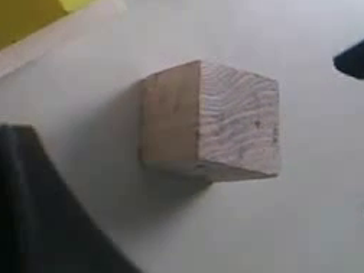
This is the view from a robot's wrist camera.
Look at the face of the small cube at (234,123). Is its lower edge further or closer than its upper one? Closer
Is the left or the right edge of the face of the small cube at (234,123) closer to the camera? The left edge
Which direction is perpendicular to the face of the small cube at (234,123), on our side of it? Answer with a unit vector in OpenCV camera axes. (0.58, -0.12, -0.81)
